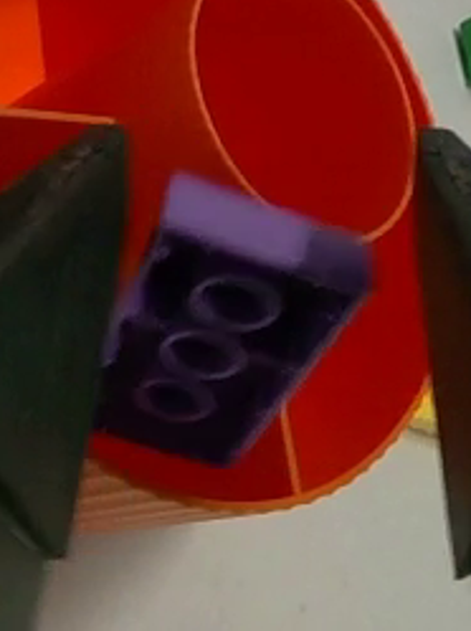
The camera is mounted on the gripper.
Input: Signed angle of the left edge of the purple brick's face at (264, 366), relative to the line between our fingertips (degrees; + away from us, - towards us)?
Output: 4
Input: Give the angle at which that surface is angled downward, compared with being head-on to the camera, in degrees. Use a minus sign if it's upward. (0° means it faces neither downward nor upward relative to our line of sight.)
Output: 55
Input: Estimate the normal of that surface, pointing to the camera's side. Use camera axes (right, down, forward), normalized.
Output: x=-0.13, y=0.78, z=-0.61
